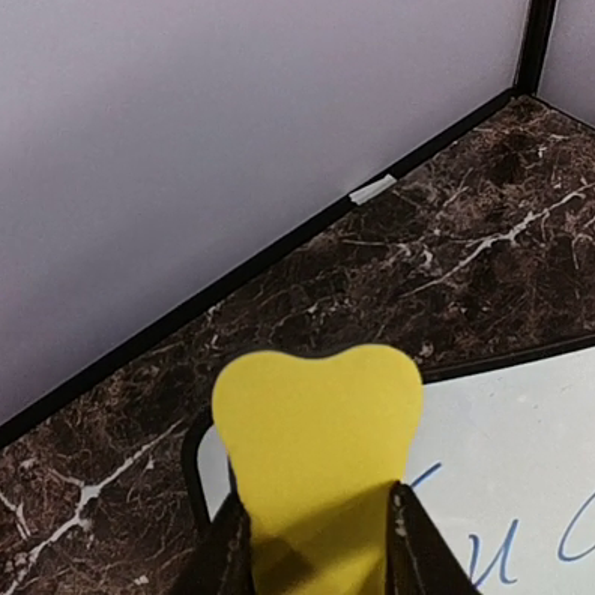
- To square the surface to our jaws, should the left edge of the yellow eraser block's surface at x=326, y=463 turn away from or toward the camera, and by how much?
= Turn it 7 degrees away from the camera
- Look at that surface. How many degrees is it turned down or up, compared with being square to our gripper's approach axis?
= 38 degrees up
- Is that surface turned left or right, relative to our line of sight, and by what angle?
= 8 degrees right
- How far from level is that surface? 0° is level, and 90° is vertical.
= 30 degrees
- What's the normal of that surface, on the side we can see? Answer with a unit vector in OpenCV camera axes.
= x=0.08, y=-0.13, z=-0.99
